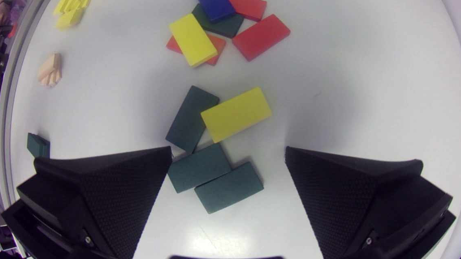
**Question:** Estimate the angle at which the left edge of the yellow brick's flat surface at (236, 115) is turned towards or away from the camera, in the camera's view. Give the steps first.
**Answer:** Normal (right, down, forward): [0.07, -0.01, -1.00]
Result: towards the camera by 6 deg

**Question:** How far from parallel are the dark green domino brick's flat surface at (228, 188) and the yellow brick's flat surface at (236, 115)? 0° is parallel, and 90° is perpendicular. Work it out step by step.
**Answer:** Normal (right, down, forward): [-0.05, -0.03, -1.00]
Other normal: [0.07, -0.01, -1.00]
Result: 7 deg

